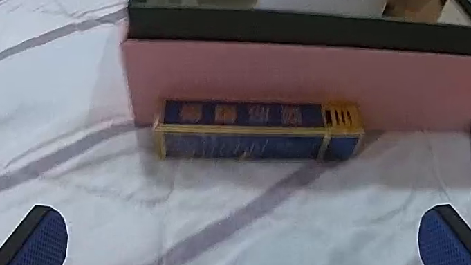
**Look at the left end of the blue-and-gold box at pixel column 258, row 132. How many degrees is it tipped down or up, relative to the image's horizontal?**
up by 2°

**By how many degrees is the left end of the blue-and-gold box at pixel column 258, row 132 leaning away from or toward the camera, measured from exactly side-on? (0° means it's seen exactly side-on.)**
toward by 7°

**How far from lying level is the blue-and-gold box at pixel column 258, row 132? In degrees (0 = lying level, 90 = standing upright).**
1°

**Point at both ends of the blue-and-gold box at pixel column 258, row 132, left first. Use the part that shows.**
column 153, row 127 and column 364, row 134

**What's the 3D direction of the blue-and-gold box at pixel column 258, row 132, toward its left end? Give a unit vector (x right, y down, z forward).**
x=-1.00, y=-0.03, z=-0.06

